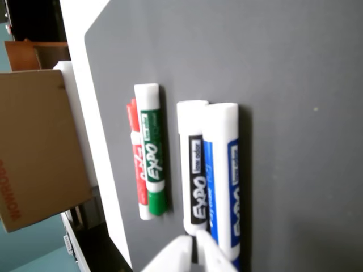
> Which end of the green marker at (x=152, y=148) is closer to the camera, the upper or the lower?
Upper.
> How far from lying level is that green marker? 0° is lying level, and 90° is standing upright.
1 degree.
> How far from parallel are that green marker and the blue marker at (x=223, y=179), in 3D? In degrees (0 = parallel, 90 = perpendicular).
5 degrees.
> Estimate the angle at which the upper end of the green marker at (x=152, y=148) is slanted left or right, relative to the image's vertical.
Left by 6 degrees.
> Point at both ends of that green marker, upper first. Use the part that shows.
(x=145, y=84) and (x=158, y=215)
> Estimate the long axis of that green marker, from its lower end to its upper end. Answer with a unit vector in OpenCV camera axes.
[-0.05, -0.95, -0.31]
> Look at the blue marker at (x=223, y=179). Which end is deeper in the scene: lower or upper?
Lower.
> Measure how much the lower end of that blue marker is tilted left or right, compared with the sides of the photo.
Right by 3 degrees.
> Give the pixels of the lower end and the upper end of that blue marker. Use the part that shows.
(x=229, y=269) and (x=219, y=103)
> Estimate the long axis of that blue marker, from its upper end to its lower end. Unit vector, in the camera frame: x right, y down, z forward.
[0.11, 0.96, 0.26]
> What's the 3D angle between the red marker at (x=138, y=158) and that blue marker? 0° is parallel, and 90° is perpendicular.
4 degrees.
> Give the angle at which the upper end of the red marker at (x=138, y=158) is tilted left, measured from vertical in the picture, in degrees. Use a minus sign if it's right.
7
